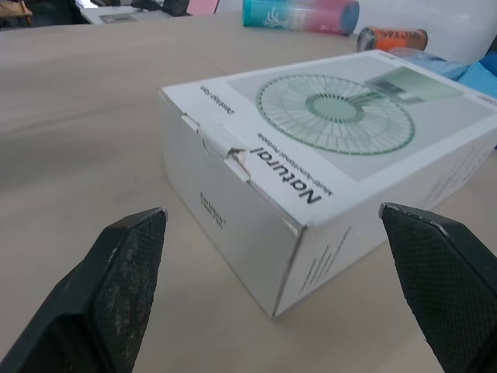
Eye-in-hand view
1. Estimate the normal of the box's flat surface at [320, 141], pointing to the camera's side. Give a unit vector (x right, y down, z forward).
x=0.09, y=-0.73, z=-0.68
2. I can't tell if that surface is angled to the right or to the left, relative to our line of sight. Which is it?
To the right.
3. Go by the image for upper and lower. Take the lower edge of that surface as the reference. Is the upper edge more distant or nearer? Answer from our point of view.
More distant.
